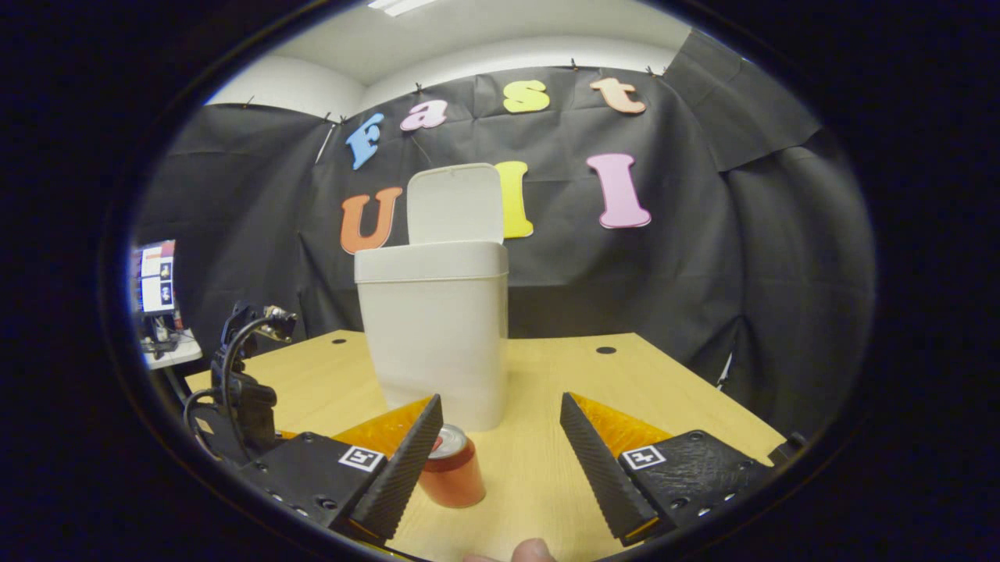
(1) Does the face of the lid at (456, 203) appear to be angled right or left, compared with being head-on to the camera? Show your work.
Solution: Normal (right, down, forward): x=-0.14, y=0.10, z=-0.99
Result: left
